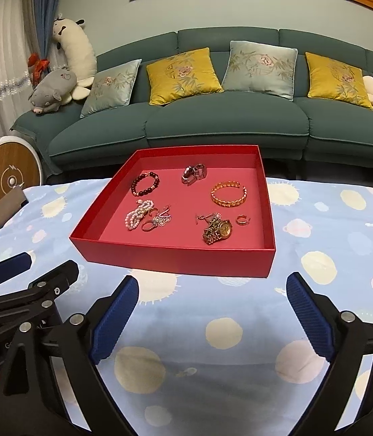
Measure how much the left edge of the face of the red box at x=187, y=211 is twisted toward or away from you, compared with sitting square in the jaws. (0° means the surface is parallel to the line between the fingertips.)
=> Away from me by 4°.
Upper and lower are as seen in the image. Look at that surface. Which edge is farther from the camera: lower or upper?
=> The upper edge.
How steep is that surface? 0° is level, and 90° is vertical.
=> 0°.
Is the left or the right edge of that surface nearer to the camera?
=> The right edge.
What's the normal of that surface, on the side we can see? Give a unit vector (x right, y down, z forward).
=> (-0.15, -0.72, -0.68)
